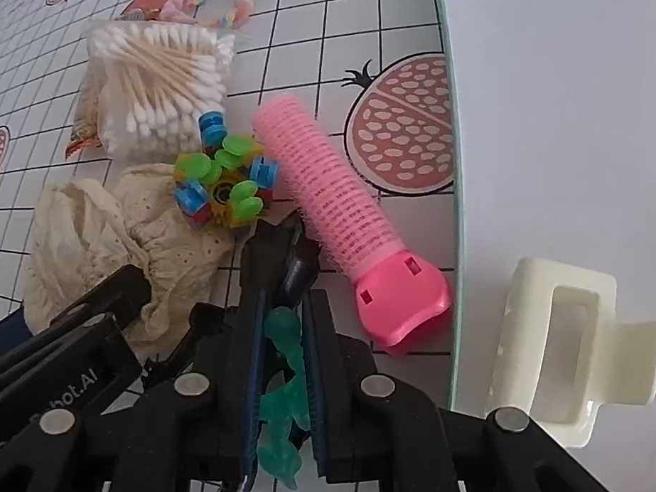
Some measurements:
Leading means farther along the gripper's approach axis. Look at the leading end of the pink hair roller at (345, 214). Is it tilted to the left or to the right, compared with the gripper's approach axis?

left

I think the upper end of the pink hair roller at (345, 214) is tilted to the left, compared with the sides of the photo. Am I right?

yep

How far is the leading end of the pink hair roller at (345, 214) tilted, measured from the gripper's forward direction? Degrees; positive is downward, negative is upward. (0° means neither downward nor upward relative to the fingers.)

-36

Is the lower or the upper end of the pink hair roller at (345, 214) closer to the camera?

lower

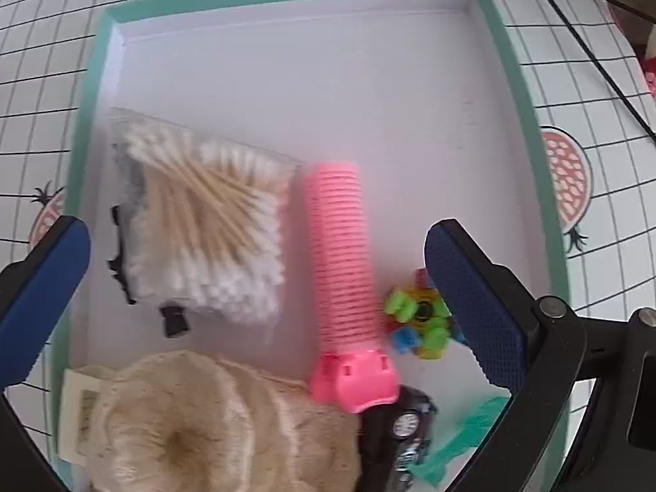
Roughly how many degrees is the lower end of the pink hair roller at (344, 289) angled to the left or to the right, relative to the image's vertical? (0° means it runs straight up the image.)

right by 6°

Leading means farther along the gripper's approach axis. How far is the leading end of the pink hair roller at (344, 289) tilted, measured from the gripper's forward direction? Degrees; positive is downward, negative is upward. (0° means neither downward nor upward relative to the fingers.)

-45

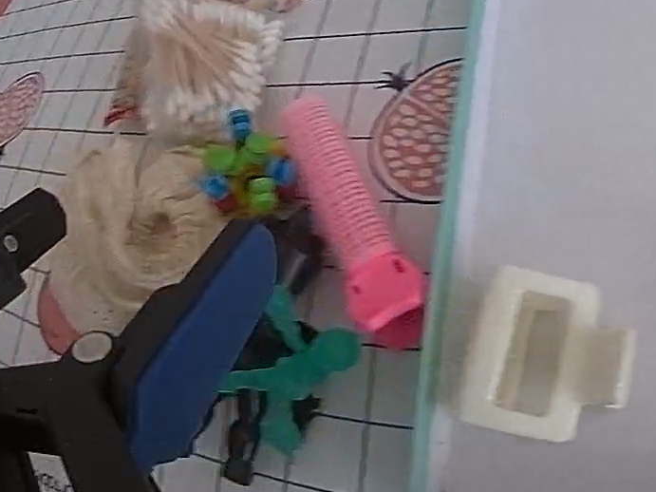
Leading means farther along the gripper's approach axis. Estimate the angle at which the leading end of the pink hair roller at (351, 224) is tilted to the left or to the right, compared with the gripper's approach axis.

left by 33°

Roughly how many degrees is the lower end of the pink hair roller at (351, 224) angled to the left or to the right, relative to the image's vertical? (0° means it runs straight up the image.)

right by 24°

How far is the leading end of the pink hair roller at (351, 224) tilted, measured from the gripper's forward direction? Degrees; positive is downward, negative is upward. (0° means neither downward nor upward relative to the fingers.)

-28

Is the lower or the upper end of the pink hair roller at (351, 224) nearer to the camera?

lower

